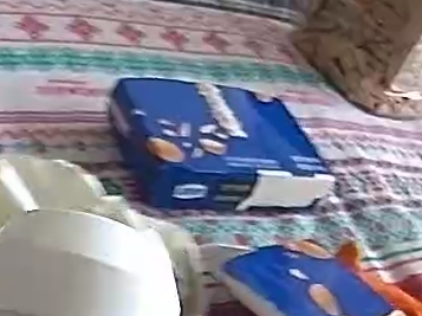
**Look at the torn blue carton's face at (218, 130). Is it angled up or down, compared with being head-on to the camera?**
Up

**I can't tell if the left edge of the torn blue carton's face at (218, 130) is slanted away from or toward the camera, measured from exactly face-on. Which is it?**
Toward

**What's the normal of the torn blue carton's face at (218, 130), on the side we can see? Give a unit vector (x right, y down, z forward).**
(0.40, -0.71, -0.58)

